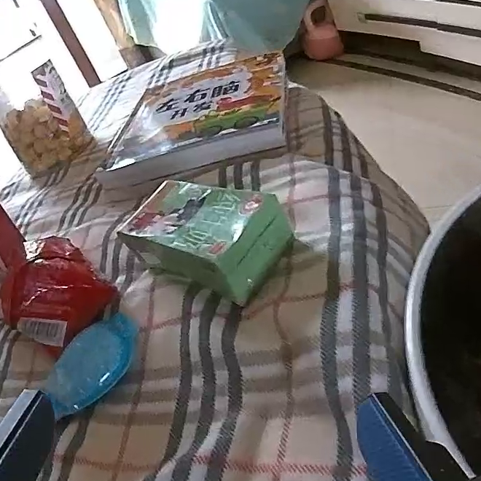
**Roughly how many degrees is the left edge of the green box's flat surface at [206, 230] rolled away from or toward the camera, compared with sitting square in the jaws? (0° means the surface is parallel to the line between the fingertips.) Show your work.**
Normal (right, down, forward): [-0.37, -0.72, -0.59]
Line between the fingertips: [1.00, 0.01, 0.09]
Result: 25° away

